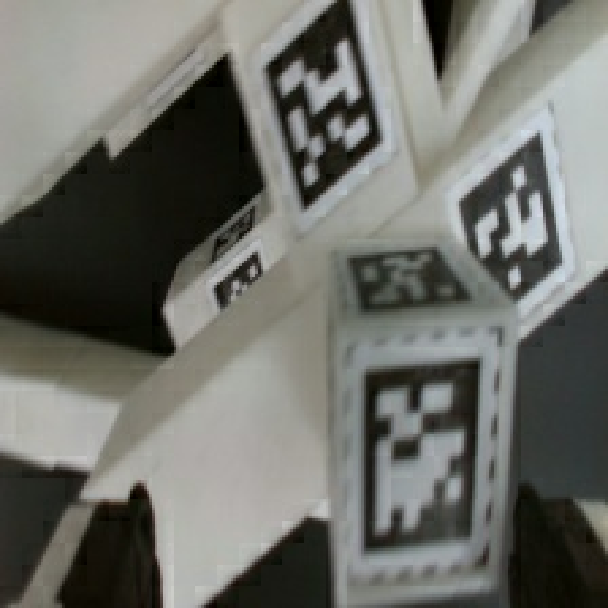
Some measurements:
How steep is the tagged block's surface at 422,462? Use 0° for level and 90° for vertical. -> 0 degrees.
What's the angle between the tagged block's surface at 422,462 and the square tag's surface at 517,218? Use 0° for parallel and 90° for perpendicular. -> 0 degrees.
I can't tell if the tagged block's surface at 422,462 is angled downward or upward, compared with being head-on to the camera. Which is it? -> Down.
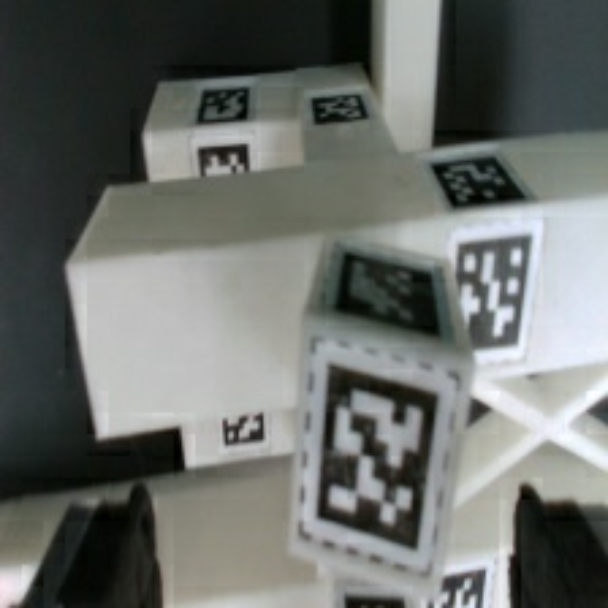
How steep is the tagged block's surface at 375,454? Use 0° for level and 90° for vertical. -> 16 degrees.
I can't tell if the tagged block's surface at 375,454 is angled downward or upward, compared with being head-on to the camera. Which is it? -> Down.
